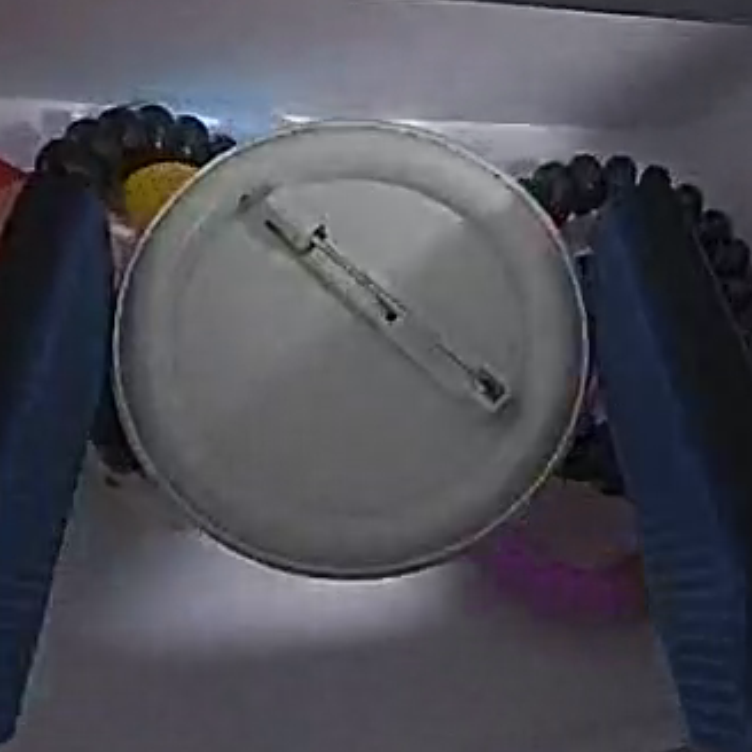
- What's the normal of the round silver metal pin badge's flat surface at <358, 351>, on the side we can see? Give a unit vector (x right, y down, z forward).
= (0.02, -0.13, -0.99)
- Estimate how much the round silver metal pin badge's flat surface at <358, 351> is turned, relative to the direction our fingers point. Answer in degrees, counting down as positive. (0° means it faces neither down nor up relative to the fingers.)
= -42
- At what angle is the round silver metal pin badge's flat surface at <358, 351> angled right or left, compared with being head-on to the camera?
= 0 deg
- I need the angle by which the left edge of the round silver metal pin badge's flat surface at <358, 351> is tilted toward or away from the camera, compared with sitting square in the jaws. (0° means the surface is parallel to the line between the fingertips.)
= 1 deg away
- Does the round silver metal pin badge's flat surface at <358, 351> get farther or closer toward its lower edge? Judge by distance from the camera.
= closer
